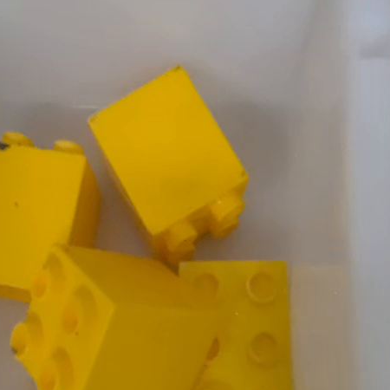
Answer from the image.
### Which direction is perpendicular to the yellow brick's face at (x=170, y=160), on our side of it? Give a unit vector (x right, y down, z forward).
[0.01, -0.33, -0.94]

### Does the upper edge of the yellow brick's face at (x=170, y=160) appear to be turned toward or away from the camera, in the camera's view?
away

